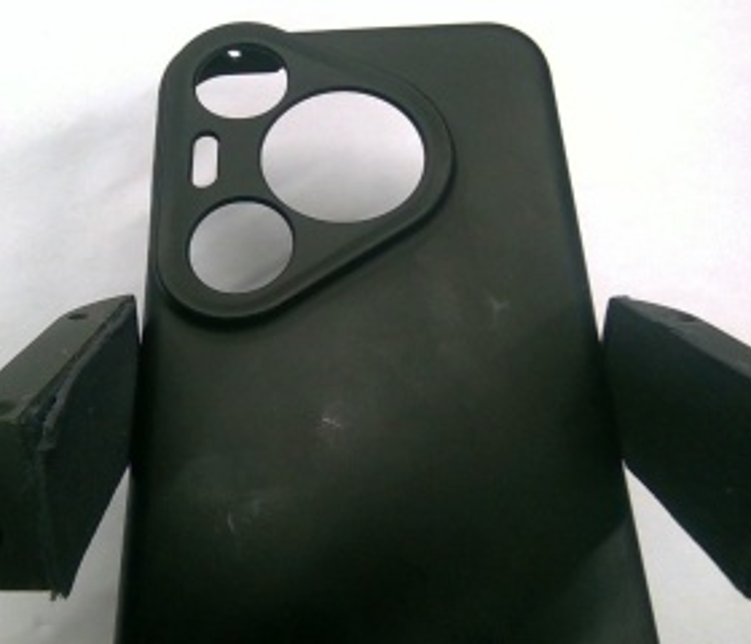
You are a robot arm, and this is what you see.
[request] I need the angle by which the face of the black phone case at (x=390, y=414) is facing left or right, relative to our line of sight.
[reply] Right by 6 degrees
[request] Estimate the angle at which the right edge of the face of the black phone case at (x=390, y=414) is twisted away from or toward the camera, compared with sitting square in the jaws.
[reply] Toward the camera by 2 degrees
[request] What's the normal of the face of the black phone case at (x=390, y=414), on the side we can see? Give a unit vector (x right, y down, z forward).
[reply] x=0.07, y=-0.26, z=-0.96
